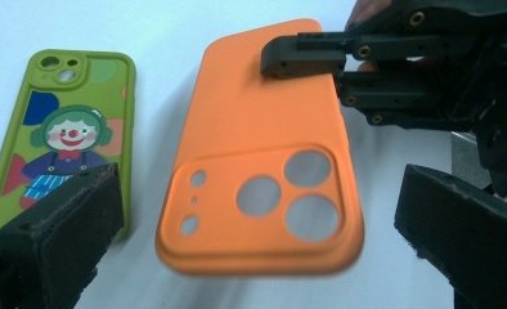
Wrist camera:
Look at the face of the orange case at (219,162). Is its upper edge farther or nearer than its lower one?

farther

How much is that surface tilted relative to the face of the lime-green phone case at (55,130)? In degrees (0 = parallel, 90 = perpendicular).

29°

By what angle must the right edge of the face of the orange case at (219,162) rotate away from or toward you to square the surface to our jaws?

turn it away from me by 17°

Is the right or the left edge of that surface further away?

the left edge

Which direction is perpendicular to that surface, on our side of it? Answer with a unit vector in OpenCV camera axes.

[-0.24, -0.60, -0.77]

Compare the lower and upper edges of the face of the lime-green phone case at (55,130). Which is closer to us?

the lower edge

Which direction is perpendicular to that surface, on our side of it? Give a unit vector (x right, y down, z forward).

[0.25, -0.50, -0.83]

